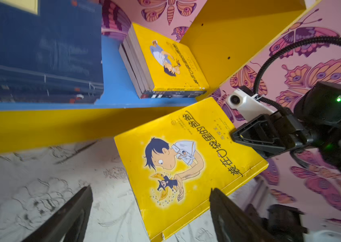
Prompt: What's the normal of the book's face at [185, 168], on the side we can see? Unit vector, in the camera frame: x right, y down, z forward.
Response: x=0.23, y=-0.51, z=-0.83

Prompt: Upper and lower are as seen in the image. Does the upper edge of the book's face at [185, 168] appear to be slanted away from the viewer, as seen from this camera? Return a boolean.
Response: true

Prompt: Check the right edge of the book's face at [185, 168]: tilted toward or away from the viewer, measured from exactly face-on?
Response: away

